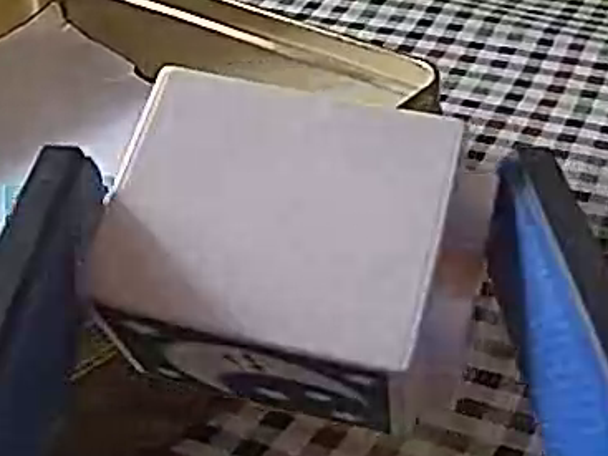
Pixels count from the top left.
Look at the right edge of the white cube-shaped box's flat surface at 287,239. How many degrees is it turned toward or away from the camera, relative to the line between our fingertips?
toward by 7 degrees
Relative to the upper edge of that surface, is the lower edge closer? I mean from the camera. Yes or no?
yes
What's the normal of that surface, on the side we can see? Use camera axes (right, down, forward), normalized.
x=-0.10, y=-0.43, z=-0.90
